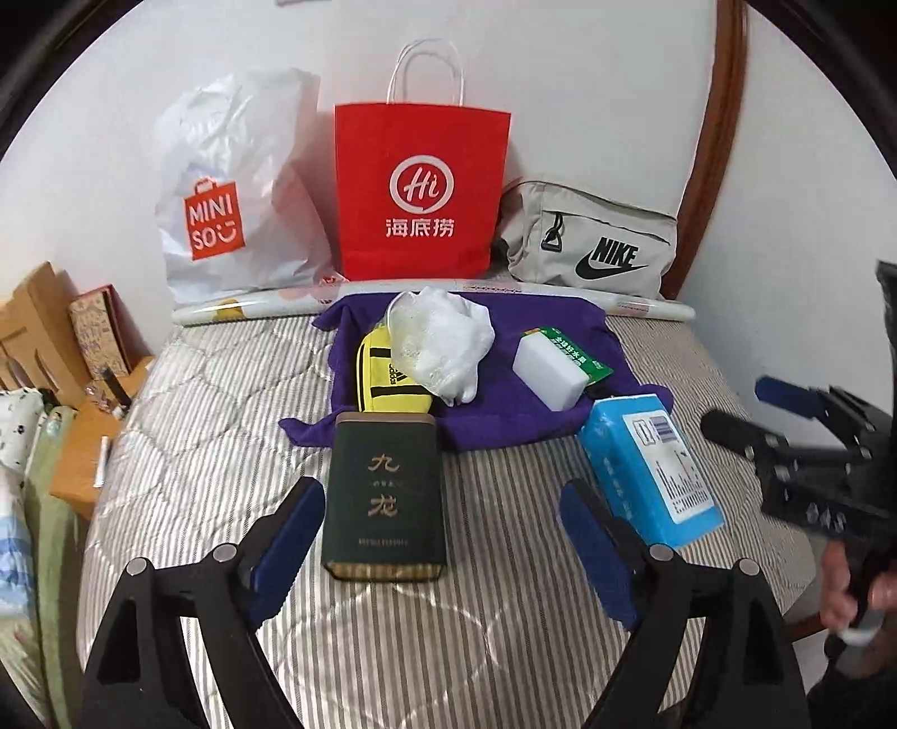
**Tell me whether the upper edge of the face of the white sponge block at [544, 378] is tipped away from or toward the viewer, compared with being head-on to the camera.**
Toward the viewer.

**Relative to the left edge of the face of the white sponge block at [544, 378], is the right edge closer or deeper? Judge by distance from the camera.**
Closer.

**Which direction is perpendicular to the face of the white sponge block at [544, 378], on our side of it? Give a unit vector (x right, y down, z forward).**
x=-0.82, y=0.27, z=-0.50

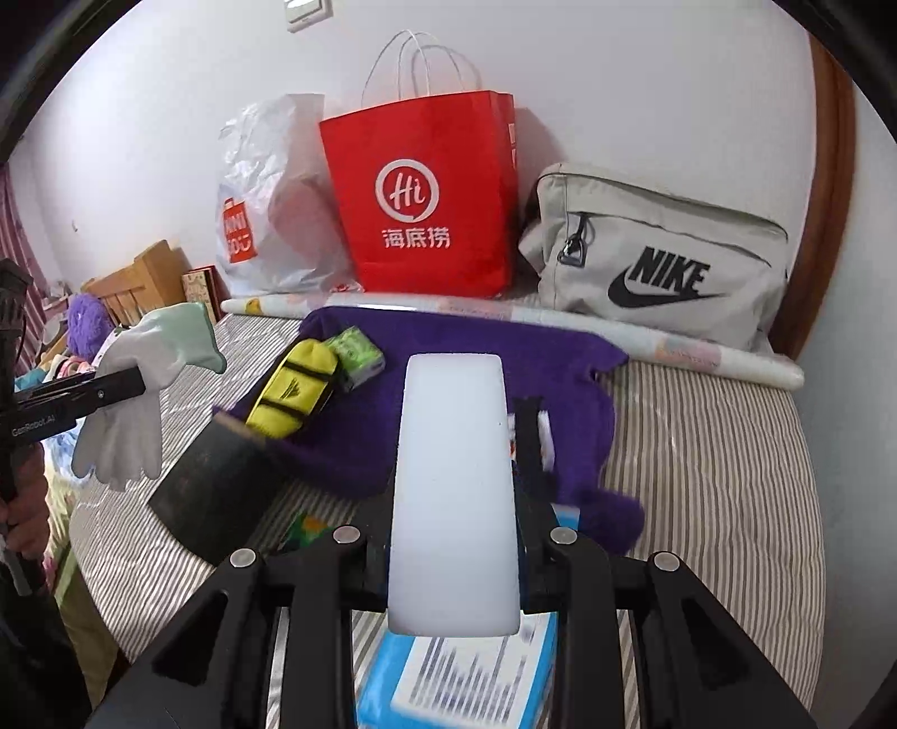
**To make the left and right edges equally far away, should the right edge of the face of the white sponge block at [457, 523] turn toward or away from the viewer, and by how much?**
Turn it 7 degrees away from the viewer.

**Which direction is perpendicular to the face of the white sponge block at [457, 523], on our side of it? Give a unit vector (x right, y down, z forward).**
x=-0.14, y=-0.59, z=-0.79

